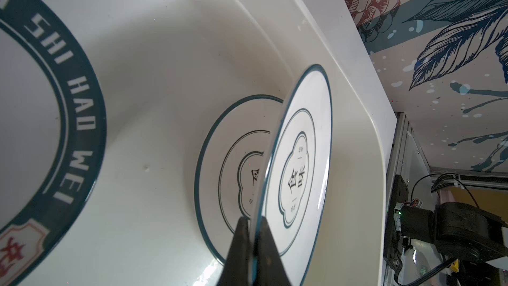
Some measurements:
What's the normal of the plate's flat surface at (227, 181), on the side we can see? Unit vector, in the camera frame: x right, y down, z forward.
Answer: (0.52, -0.03, -0.86)
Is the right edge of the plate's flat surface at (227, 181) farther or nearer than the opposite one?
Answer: Farther
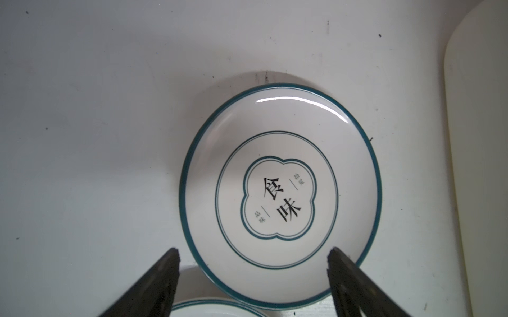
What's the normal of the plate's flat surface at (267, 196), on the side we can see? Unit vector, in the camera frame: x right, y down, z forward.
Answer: (0.16, -0.02, -0.99)
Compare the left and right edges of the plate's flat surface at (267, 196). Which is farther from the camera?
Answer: Right
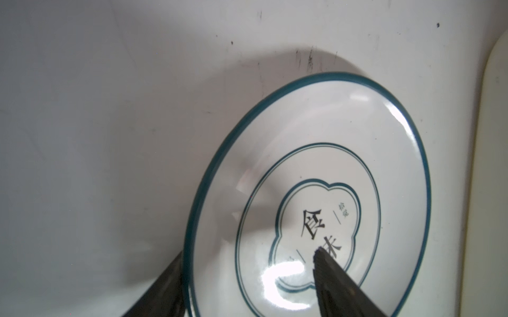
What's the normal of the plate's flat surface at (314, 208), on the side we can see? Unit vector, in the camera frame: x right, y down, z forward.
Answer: (0.36, 0.15, -0.92)
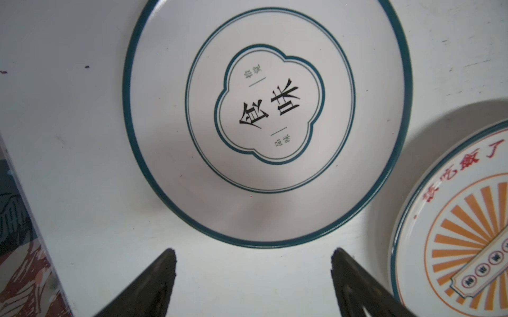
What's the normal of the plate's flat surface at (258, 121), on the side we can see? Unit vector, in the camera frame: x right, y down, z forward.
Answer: (-0.01, 0.19, -0.98)
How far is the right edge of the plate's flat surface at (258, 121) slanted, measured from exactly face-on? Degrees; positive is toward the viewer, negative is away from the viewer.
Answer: -1
